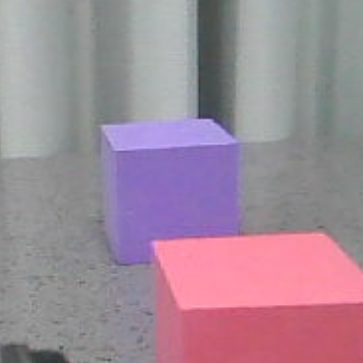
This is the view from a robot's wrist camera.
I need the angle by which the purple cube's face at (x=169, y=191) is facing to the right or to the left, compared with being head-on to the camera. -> 13° right
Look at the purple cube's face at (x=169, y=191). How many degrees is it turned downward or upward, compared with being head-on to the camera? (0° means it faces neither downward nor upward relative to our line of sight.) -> 18° down
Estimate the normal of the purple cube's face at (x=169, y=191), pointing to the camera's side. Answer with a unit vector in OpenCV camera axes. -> (0.22, 0.30, -0.93)
